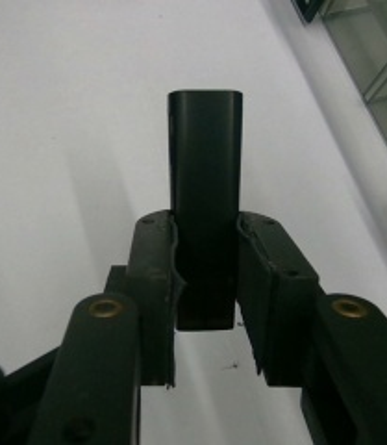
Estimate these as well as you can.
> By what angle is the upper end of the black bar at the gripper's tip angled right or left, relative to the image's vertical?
left by 3°
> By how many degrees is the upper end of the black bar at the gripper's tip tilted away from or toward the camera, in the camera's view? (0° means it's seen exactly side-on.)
toward by 13°
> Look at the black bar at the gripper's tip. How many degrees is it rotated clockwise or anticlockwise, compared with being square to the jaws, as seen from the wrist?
anticlockwise by 4°
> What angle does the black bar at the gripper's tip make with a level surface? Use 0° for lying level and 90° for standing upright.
31°
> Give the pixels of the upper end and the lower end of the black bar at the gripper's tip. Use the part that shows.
200,90 and 211,329
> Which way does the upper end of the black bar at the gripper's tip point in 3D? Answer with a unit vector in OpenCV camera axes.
(-0.06, -0.97, -0.24)
